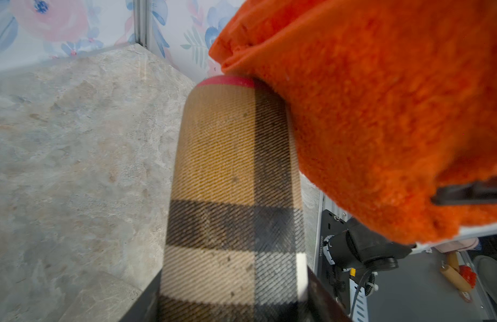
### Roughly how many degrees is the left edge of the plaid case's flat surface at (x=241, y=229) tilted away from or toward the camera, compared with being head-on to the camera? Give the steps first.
Normal (right, down, forward): (0.19, -0.24, -0.95)
Result: Toward the camera by 9°.

